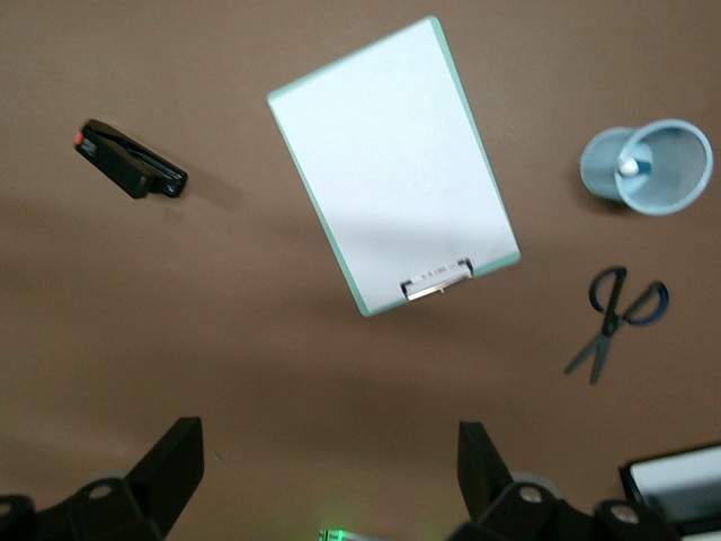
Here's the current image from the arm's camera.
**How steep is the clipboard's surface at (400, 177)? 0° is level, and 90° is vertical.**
0 deg

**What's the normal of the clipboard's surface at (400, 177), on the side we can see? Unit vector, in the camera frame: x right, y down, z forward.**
[-0.10, 0.24, -0.97]

